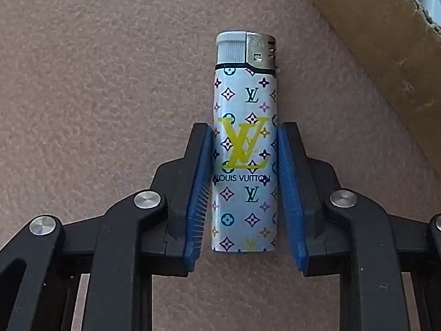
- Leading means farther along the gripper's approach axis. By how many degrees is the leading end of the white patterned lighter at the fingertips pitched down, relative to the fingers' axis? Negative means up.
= -56
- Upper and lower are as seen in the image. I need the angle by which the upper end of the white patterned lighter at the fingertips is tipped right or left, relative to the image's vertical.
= 0 degrees
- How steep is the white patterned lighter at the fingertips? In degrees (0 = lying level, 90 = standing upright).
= 5 degrees
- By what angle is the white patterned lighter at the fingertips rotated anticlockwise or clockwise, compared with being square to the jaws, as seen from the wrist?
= anticlockwise by 1 degree
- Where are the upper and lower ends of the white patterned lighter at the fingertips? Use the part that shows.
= (x=244, y=31) and (x=246, y=252)
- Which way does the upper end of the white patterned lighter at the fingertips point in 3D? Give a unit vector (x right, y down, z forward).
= x=0.00, y=-1.00, z=-0.03
